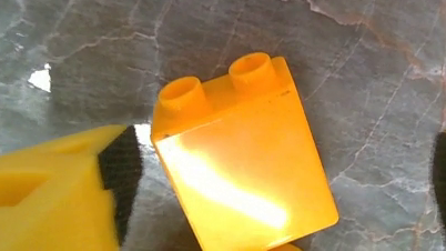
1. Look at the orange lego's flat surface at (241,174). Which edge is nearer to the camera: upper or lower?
the upper edge
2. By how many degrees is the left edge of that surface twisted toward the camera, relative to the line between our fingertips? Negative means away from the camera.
11
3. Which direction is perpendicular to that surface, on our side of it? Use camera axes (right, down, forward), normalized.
[0.06, 0.52, -0.85]
